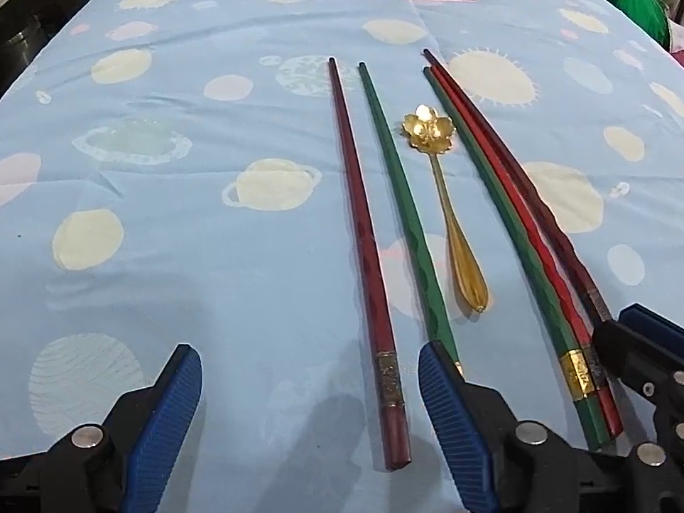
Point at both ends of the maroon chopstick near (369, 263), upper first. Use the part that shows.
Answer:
(329, 58) and (400, 470)
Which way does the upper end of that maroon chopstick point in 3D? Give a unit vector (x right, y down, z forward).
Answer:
(-0.11, -0.81, 0.57)
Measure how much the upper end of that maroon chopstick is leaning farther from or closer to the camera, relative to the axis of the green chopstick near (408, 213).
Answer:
0 degrees
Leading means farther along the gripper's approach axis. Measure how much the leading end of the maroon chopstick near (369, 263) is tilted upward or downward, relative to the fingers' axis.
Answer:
36 degrees upward
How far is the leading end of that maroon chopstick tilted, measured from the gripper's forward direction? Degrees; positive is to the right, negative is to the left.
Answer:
-4
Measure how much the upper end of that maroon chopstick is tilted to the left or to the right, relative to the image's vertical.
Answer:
10 degrees to the left
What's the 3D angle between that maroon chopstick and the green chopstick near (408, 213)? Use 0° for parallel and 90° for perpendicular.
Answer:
1 degree
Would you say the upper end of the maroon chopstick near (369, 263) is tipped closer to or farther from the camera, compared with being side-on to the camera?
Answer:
Farther from the camera
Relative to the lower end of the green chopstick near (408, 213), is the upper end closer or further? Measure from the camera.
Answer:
Further
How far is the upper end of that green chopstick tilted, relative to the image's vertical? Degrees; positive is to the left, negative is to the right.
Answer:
16
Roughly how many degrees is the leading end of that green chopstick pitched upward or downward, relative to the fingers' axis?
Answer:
36 degrees upward
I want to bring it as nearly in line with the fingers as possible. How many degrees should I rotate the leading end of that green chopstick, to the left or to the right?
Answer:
Turn it 5 degrees to the right
